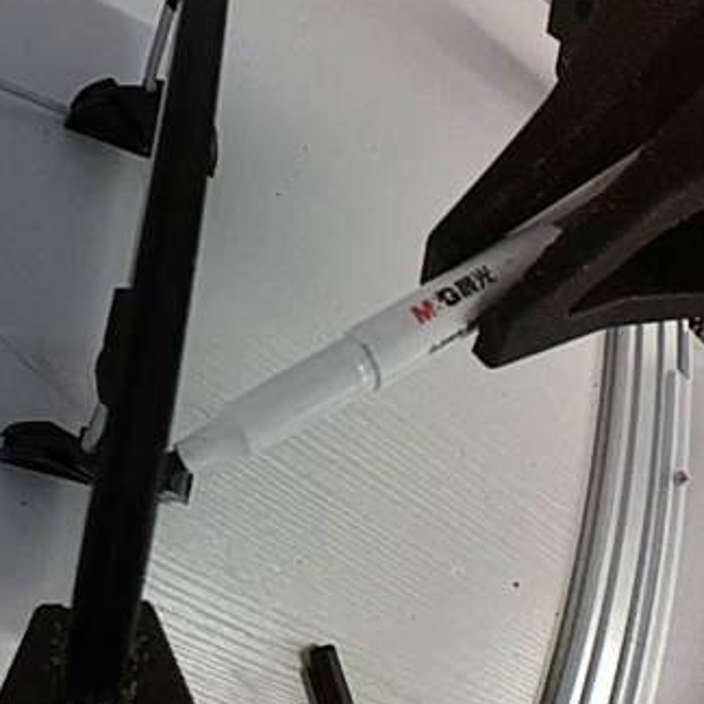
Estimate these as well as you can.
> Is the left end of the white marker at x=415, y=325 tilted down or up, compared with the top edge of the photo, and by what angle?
Down by 34°.
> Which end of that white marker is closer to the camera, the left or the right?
Left.
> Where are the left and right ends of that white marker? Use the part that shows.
x=183, y=469 and x=637, y=162
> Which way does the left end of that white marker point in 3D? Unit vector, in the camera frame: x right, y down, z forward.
x=-0.80, y=0.50, z=-0.32
